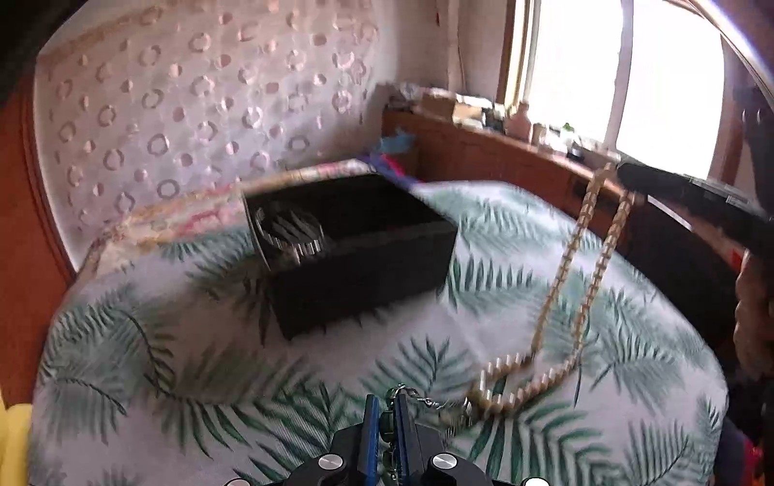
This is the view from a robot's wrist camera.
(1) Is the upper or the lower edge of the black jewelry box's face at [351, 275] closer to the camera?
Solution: upper
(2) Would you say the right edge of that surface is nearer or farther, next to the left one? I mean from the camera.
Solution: farther
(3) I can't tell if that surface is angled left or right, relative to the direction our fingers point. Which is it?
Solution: right
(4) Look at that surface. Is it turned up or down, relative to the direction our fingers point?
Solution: down
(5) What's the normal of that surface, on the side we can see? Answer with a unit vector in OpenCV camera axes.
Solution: (0.48, 0.48, -0.73)
